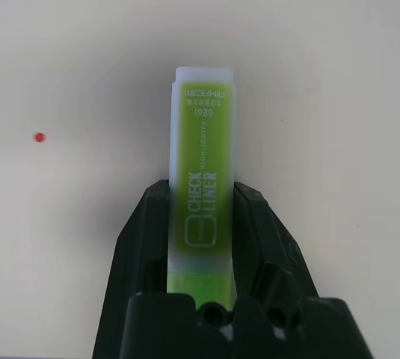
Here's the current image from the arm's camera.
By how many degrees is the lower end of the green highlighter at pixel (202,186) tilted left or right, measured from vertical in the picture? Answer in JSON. {"direction": "left", "degrees": 2}
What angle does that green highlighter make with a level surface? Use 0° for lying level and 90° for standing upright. 1 degree
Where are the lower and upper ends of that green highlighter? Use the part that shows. (197,307) and (207,67)
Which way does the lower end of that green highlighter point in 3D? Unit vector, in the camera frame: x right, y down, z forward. x=-0.04, y=1.00, z=-0.01
